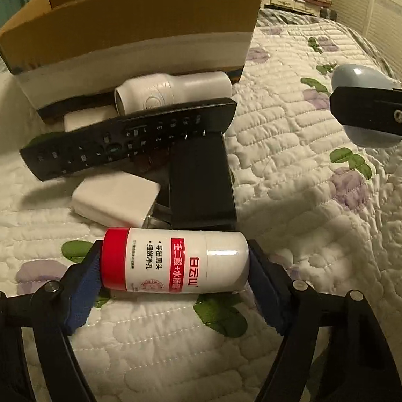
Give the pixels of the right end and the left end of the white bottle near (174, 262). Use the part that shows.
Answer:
(248, 261) and (100, 257)
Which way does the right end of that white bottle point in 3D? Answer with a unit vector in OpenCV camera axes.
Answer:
(0.98, 0.05, 0.18)
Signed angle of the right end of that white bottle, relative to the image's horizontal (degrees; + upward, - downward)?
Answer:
-2
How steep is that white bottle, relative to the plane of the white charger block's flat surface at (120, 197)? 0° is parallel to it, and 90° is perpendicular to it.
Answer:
3°
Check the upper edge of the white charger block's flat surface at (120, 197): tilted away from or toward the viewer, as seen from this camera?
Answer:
away
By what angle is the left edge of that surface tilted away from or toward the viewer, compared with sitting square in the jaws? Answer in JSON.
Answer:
{"direction": "toward", "degrees": 7}
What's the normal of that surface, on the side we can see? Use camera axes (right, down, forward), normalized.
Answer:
(0.23, -0.57, -0.79)
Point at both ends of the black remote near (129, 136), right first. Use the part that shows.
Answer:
(238, 112) and (25, 171)
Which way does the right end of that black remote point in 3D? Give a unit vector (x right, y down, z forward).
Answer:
(0.92, -0.30, 0.27)
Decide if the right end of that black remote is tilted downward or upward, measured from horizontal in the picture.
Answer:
up
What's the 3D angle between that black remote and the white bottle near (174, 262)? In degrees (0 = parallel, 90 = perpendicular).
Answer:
21°
